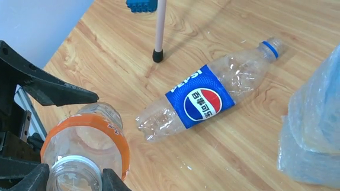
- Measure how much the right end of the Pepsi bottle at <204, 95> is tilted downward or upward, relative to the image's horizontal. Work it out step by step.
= Ends: right <285, 46>; left <141, 133>
Result: 31° up
